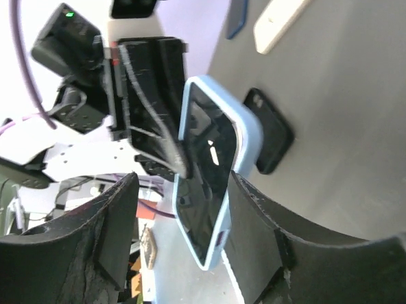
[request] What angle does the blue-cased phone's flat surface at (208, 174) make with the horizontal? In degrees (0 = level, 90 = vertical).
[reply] 21 degrees
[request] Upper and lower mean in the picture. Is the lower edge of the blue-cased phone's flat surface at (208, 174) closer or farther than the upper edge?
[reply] Farther
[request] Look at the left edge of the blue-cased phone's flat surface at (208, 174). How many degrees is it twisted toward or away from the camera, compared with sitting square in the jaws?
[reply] Away from the camera by 65 degrees
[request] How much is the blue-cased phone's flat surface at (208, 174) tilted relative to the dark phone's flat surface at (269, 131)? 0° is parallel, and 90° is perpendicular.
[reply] 21 degrees
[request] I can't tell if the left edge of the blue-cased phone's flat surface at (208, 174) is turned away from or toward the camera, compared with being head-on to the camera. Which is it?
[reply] Away from the camera
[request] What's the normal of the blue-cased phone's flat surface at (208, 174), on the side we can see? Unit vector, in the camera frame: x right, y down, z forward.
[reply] (-0.88, 0.16, -0.45)
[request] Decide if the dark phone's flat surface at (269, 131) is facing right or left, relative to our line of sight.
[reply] Left
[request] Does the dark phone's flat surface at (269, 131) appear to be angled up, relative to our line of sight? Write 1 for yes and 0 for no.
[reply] 1
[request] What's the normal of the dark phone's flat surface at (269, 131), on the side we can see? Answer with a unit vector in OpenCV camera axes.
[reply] (-0.94, -0.16, -0.30)
